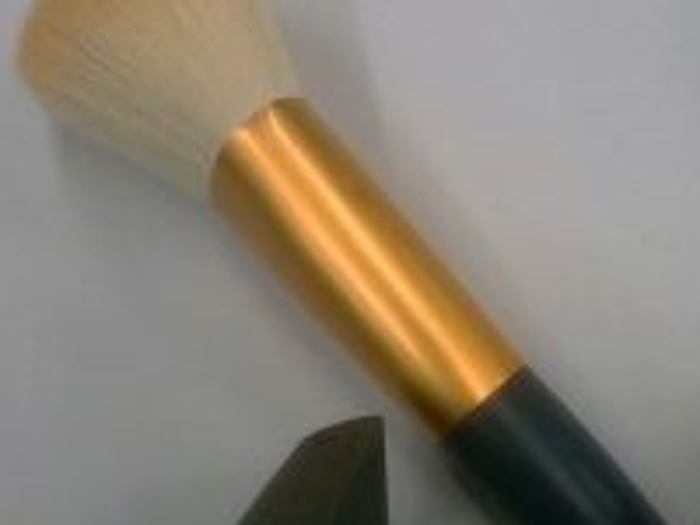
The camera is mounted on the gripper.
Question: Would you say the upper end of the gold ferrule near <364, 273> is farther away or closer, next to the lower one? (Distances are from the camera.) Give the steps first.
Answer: Ends: upper <239, 128>; lower <476, 403>
Axis, lower to upper (right, down, forward): [-0.63, -0.74, 0.23]
Result: Farther away

